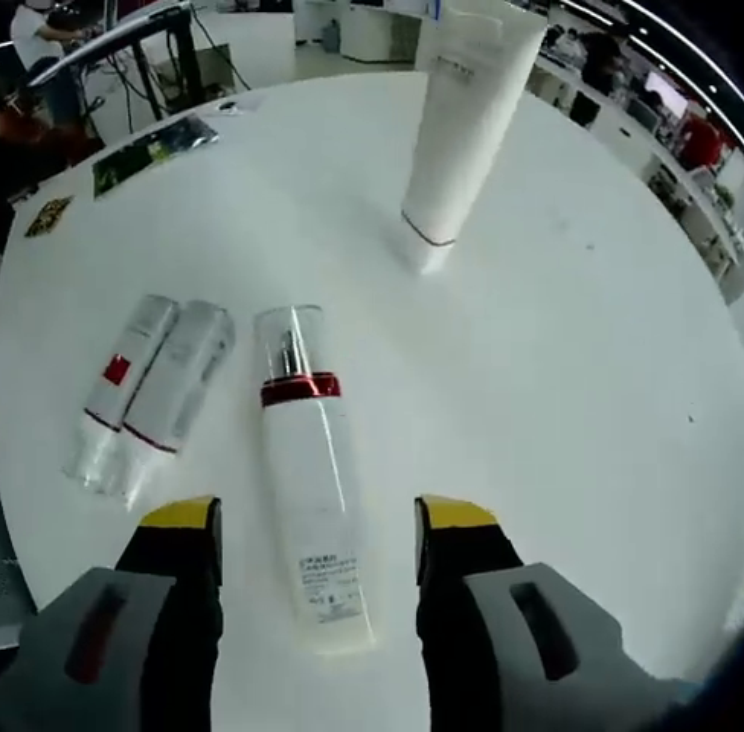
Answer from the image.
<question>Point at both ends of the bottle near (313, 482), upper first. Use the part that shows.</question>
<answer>(294, 306) and (336, 653)</answer>
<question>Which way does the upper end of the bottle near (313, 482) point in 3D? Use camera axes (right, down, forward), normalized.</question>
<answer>x=-0.18, y=-0.93, z=0.34</answer>
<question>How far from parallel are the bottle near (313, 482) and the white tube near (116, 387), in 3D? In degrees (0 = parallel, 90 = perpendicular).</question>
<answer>27 degrees</answer>
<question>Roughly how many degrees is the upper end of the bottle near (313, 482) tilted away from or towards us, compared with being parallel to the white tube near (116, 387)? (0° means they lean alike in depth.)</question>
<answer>away from us by 2 degrees</answer>
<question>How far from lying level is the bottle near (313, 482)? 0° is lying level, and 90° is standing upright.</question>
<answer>0 degrees</answer>
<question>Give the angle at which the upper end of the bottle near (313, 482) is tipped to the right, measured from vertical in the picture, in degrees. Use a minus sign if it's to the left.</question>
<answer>-7</answer>
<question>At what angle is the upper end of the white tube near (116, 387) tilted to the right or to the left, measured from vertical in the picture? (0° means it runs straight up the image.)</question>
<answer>to the right by 24 degrees</answer>
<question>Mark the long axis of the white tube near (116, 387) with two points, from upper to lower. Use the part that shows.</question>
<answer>(164, 294) and (79, 485)</answer>
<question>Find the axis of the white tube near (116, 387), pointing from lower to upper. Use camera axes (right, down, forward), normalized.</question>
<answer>x=0.28, y=-0.89, z=0.36</answer>
